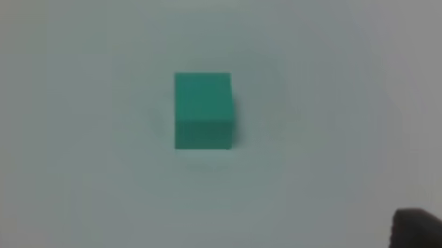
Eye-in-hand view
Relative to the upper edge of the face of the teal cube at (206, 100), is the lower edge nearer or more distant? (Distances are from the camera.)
nearer
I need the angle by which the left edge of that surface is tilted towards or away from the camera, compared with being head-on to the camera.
5 degrees towards
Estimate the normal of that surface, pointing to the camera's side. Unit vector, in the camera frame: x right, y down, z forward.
x=0.09, y=-0.55, z=-0.83
